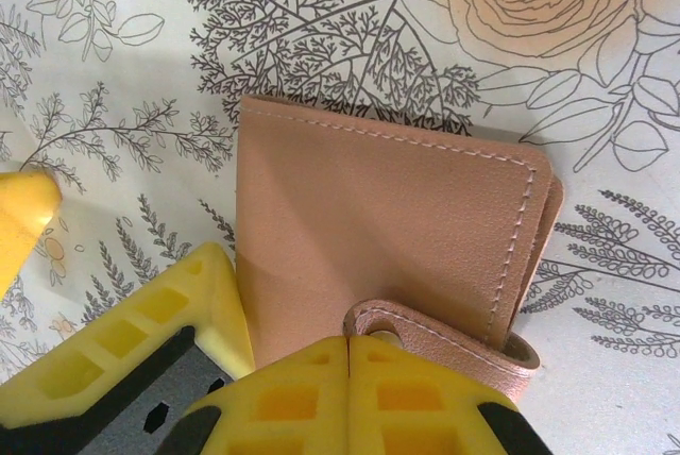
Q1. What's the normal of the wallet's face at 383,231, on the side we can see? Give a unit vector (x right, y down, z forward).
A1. x=-0.40, y=0.29, z=-0.87

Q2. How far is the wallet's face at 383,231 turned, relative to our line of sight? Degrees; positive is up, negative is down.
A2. -18

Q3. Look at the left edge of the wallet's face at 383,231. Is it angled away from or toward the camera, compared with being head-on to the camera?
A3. Away

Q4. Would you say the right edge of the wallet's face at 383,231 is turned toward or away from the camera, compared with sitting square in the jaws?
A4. Toward

